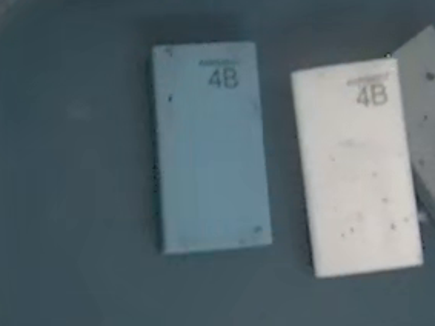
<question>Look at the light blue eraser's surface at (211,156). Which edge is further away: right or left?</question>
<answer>Right</answer>
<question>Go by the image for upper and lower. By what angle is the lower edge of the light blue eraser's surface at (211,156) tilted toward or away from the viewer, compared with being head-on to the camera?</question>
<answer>Toward by 5°</answer>
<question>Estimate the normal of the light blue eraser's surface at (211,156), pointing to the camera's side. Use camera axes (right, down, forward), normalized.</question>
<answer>[0.18, -0.09, -0.98]</answer>
